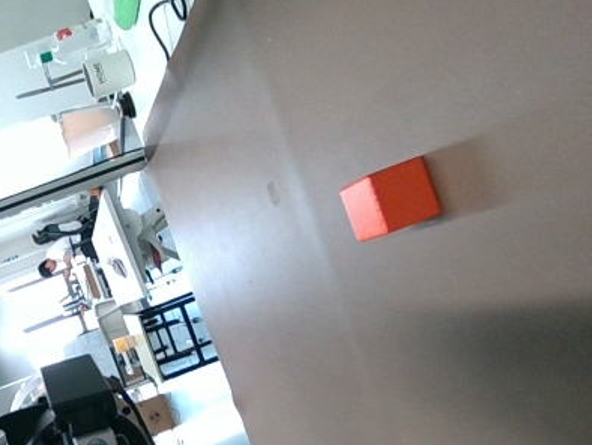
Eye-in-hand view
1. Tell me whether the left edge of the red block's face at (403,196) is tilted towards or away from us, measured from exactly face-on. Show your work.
Normal (right, down, forward): (0.34, -0.10, -0.93)
Result: towards
